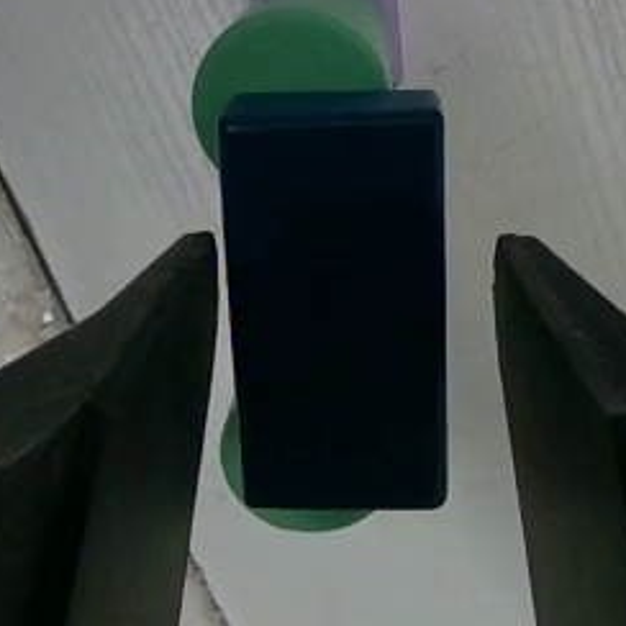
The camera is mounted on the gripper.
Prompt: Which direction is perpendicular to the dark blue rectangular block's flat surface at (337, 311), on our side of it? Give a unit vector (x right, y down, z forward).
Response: [-0.05, 0.38, -0.92]

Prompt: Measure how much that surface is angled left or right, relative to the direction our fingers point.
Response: 0°

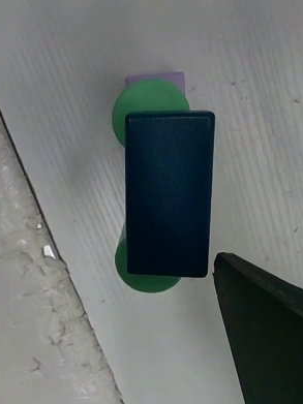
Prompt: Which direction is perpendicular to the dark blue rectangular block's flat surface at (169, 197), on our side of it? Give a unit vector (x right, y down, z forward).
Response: [-0.02, 0.22, -0.97]

